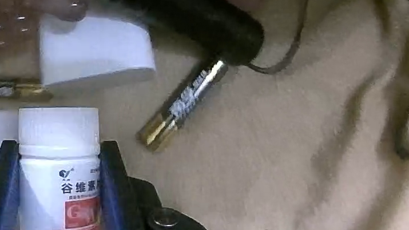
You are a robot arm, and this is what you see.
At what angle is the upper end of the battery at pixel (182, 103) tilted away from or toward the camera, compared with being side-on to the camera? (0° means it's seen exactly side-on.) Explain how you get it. Ends: upper (219, 58); lower (143, 146)
Axis, lower to upper (right, down, forward): (0.66, -0.75, -0.05)
Result: 4° toward.
